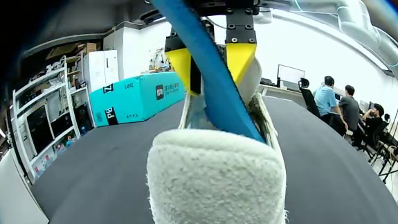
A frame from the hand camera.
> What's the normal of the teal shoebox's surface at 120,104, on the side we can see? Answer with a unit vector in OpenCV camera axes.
x=-0.23, y=0.27, z=-0.94
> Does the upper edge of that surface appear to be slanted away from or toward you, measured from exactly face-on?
Toward.
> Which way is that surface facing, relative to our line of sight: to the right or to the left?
Left.
